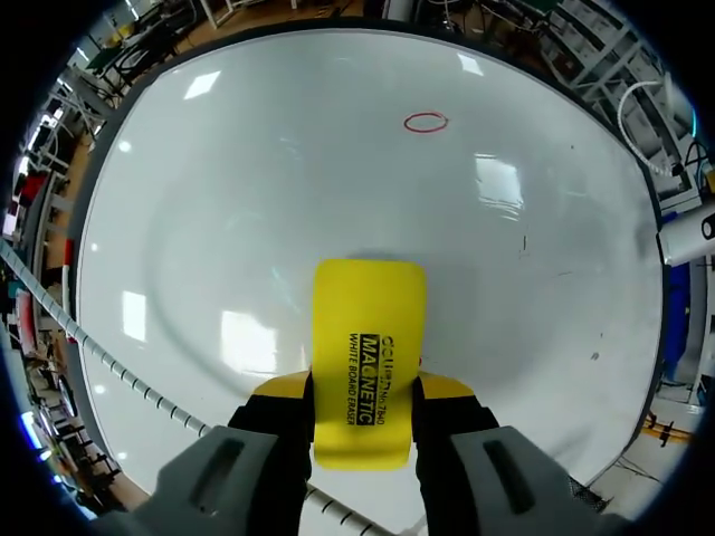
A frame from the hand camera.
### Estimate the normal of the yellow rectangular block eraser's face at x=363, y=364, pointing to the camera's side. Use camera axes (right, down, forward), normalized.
[0.01, -0.11, -0.99]

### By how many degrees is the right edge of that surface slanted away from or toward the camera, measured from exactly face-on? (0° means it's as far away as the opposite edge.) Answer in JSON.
{"direction": "away", "degrees": 2}

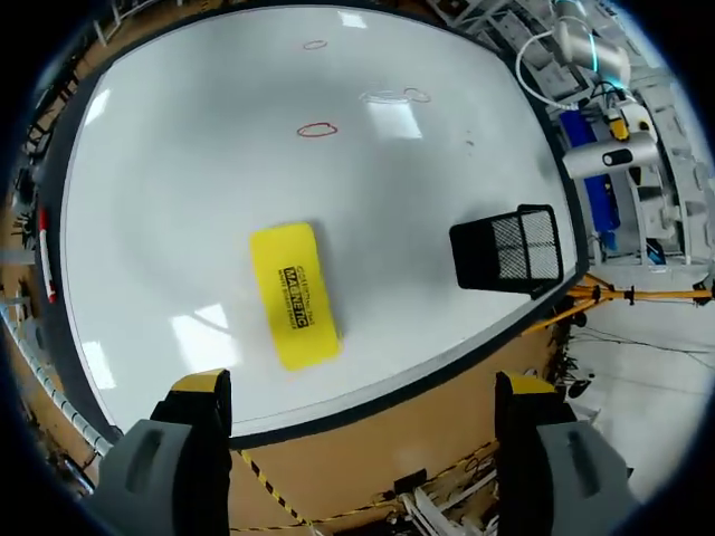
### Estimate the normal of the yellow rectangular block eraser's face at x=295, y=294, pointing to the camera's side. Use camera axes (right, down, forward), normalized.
[0.28, -0.04, -0.96]

